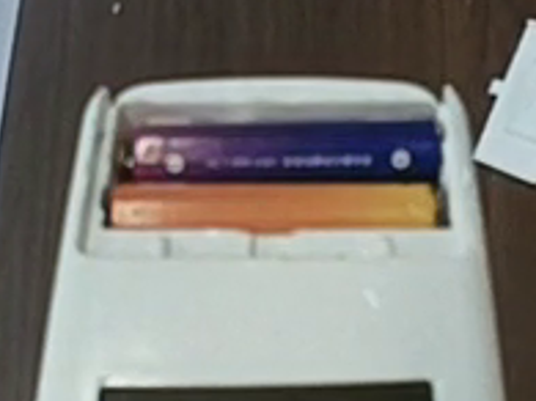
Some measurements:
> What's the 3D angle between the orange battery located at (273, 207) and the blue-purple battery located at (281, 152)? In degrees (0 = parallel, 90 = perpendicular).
2°
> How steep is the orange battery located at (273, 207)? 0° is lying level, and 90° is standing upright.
50°
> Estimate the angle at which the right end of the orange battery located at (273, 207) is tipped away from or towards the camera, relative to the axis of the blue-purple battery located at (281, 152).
2° away from the camera
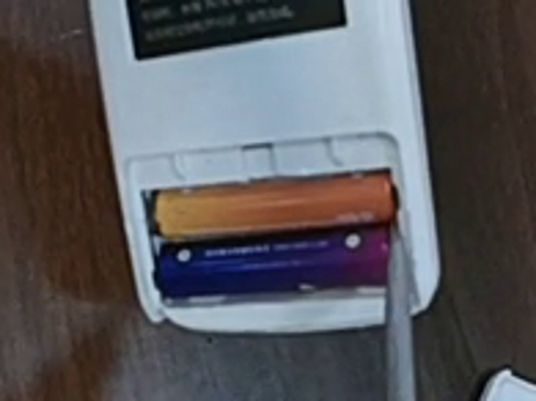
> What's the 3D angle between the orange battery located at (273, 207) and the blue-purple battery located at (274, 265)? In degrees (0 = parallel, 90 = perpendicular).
1°
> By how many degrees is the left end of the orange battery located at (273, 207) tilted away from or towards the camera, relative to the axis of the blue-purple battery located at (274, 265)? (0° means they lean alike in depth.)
0°
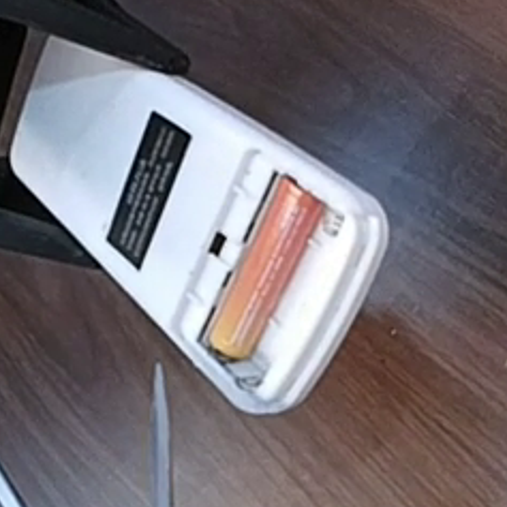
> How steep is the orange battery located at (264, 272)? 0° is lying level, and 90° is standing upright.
23°
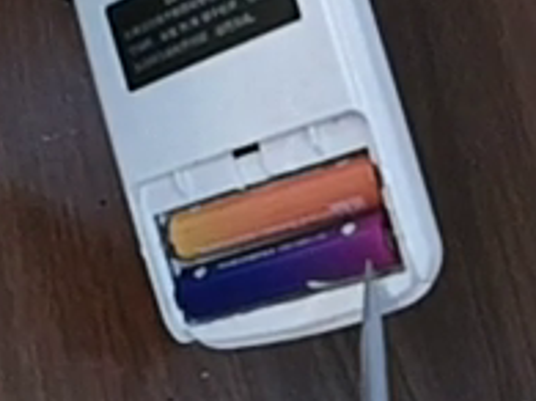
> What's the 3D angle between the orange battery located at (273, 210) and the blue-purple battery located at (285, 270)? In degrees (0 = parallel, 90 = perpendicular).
3°
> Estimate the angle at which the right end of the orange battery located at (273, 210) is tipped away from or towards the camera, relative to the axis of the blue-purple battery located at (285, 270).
1° towards the camera
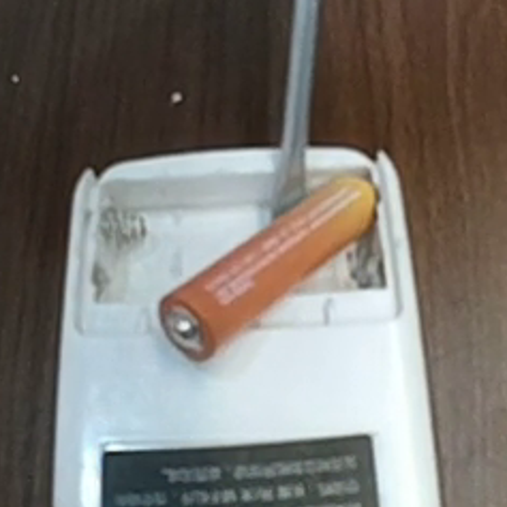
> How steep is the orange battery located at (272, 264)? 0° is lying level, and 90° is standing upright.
22°
